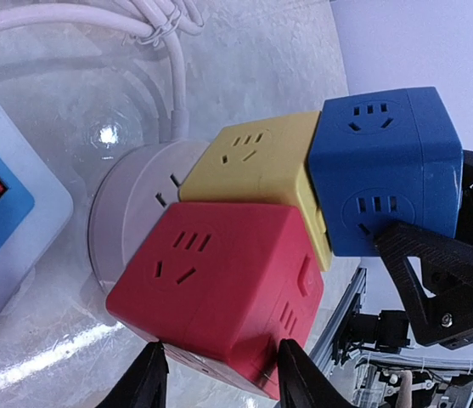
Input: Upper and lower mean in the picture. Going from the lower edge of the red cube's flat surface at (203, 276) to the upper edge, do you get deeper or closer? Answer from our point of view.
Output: deeper
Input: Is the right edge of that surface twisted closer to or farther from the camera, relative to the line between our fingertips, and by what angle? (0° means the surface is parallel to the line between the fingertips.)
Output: 22 degrees closer
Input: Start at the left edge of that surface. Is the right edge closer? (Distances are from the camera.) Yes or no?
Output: yes
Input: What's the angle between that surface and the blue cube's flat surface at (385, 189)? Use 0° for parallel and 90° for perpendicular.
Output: 82 degrees
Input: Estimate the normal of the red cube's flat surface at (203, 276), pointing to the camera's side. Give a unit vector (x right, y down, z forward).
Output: (-0.36, -0.69, -0.63)
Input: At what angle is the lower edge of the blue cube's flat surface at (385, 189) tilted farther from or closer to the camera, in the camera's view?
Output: 35 degrees farther
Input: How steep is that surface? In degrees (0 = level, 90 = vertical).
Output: 85 degrees
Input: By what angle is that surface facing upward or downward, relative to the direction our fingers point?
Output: 16 degrees down
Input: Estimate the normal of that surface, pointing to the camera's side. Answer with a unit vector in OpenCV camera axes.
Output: (-0.36, 0.62, -0.70)
